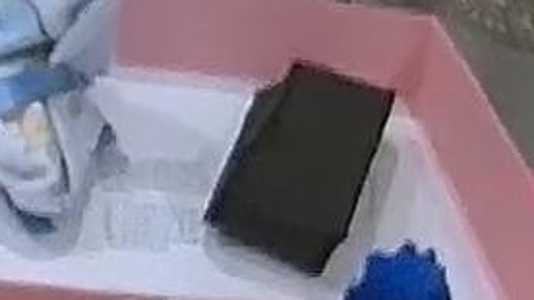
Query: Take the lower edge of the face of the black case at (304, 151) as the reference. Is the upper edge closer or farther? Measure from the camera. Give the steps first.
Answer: Normal (right, down, forward): (0.06, -0.75, -0.66)
Result: farther
